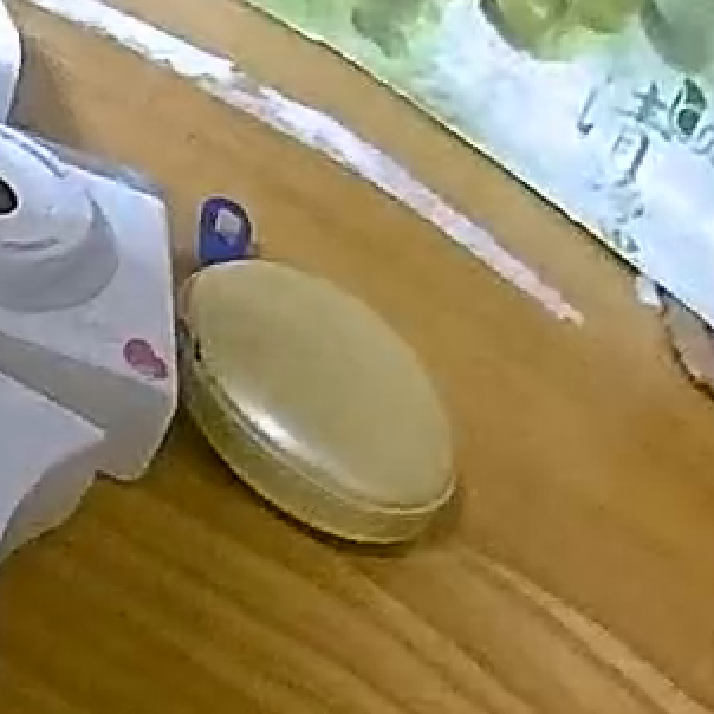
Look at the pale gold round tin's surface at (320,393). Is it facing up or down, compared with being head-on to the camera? Up
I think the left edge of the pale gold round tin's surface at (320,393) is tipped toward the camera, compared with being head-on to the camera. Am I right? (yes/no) Yes
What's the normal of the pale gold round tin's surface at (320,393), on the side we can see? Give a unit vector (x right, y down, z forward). x=0.45, y=-0.70, z=-0.56
